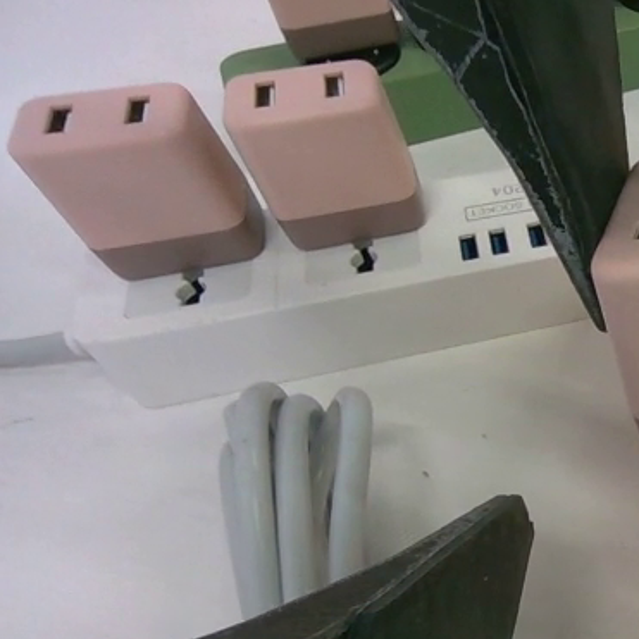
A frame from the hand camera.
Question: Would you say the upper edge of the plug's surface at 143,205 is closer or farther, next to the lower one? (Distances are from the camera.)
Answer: Closer

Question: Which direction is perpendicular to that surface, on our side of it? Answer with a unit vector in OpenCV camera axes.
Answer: (-0.02, 0.69, -0.72)

